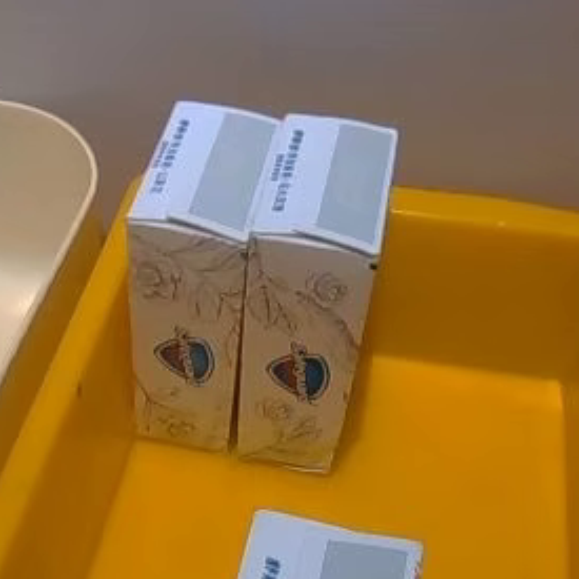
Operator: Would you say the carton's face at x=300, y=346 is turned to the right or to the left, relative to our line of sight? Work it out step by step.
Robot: Normal (right, down, forward): (-0.19, 0.63, -0.75)
Result: left
